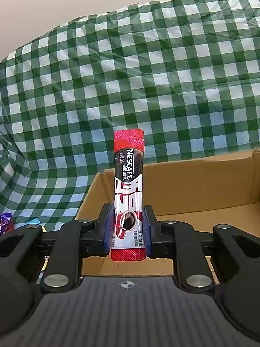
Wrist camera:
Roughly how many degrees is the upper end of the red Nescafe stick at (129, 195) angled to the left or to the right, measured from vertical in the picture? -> right by 1 degree
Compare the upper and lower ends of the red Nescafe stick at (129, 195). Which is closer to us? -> lower
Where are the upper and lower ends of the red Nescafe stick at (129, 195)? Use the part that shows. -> (129, 129) and (128, 261)
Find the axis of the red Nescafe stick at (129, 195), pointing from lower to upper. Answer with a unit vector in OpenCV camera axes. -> x=0.01, y=-0.82, z=0.58
